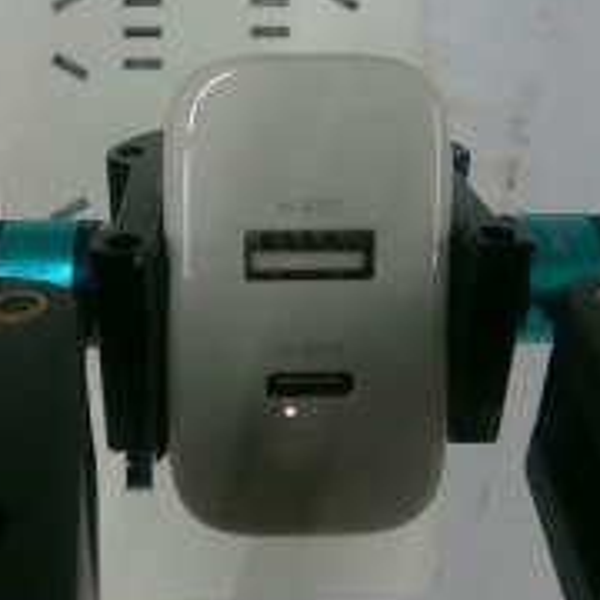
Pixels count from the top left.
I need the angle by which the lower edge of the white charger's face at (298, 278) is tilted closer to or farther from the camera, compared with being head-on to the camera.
7° farther from the camera.
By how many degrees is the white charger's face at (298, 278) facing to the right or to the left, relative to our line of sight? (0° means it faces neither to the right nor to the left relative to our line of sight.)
5° to the right.
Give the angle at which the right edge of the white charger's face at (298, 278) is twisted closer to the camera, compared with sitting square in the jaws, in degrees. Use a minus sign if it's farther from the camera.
1
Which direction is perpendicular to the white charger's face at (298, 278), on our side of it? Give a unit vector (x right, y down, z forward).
[0.10, 0.16, -0.98]
